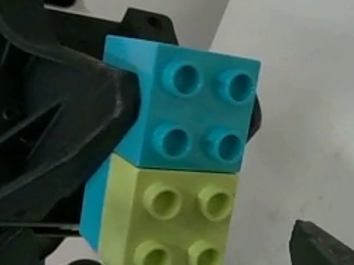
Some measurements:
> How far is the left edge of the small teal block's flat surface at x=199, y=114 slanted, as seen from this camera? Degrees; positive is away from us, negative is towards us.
-23
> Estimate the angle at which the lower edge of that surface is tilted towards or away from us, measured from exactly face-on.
7 deg away from us.
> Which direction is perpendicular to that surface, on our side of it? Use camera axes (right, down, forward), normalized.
[0.35, 0.15, -0.92]
